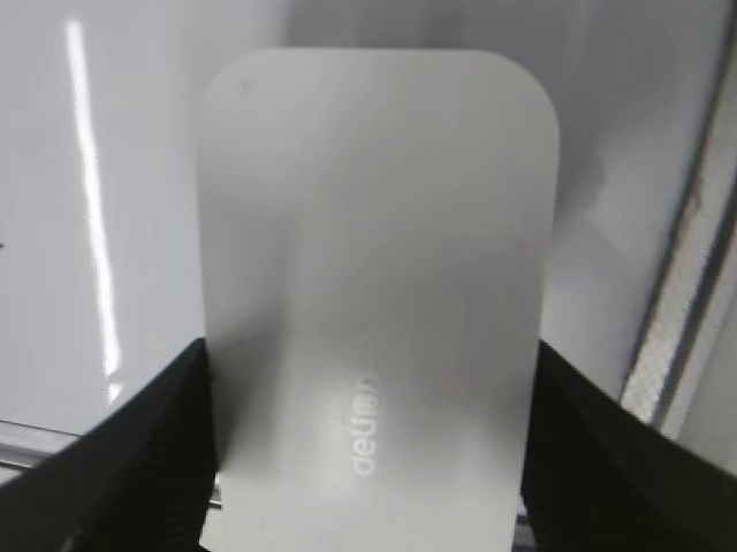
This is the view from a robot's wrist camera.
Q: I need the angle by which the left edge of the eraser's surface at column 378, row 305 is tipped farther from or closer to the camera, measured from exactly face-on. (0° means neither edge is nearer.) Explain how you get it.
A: Normal (right, down, forward): x=-0.07, y=0.29, z=-0.95
Result: 3 degrees farther
